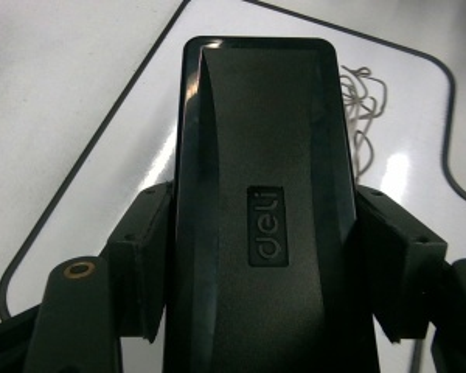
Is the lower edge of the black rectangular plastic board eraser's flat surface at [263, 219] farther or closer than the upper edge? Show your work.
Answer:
Normal (right, down, forward): x=0.05, y=-0.34, z=-0.94
Result: Closer
